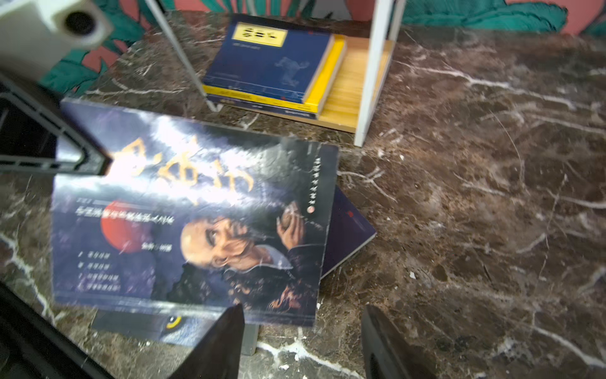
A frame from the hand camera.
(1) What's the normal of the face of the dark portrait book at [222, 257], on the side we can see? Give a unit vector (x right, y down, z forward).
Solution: (-0.01, 0.06, -1.00)
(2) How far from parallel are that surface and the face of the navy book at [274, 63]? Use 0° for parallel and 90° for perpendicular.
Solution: 26 degrees
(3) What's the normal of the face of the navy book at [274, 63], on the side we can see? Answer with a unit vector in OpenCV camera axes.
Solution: (-0.17, -0.35, -0.92)
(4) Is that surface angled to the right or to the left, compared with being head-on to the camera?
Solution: Left
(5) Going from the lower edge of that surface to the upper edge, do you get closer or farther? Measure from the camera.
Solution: Farther
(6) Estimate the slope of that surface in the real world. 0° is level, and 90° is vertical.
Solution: 8 degrees
